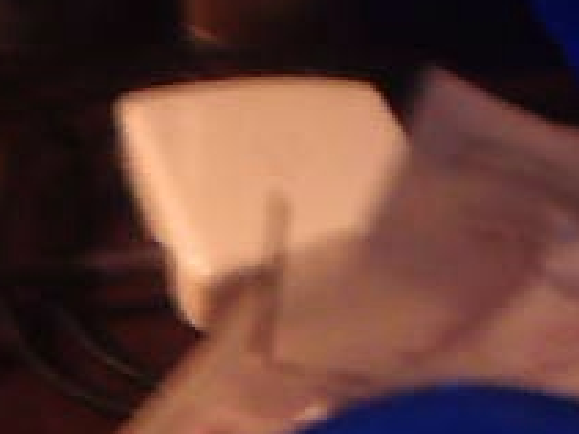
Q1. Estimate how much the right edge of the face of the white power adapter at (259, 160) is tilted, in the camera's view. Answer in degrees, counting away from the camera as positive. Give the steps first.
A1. Normal (right, down, forward): [0.07, -0.70, -0.71]
Result: 5

